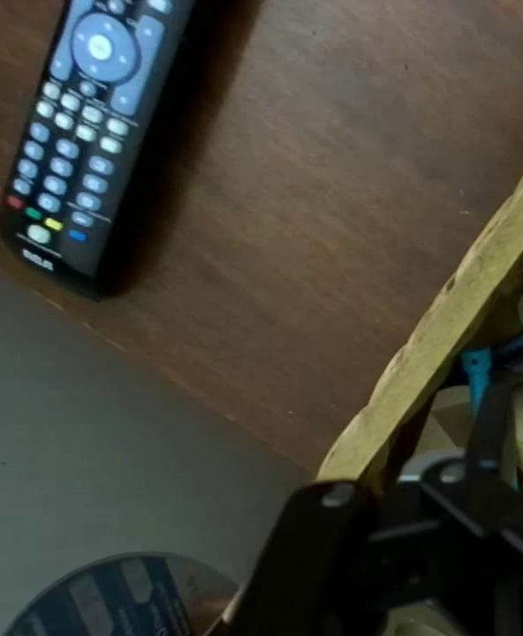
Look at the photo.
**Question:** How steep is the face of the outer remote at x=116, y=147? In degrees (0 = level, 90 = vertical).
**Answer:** 5°.

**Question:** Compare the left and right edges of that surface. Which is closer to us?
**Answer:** The right edge.

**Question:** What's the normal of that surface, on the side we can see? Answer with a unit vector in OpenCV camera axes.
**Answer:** [-0.33, 0.32, -0.89]

